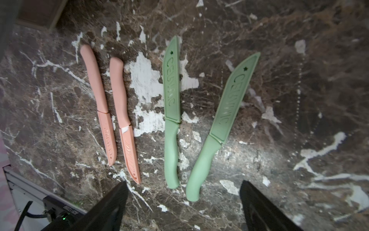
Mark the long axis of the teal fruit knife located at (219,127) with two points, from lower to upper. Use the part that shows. (188,200) and (253,50)
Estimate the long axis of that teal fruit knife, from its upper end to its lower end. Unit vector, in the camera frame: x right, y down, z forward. [-0.33, 0.90, 0.30]
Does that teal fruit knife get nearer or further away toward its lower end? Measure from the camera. Further away
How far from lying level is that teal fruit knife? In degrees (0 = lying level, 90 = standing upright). 2°
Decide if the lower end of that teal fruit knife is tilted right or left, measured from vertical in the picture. Left
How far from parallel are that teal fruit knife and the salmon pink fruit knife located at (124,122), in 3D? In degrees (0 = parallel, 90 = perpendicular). 24°
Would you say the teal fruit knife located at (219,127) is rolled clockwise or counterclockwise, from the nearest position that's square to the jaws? Clockwise
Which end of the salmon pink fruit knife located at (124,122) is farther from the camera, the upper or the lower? Lower
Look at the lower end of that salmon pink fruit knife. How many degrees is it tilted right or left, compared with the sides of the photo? 10° right
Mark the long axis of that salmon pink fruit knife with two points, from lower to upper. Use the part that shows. (135,185) and (112,57)
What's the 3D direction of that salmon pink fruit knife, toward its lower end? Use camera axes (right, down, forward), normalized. [0.08, 0.97, 0.23]
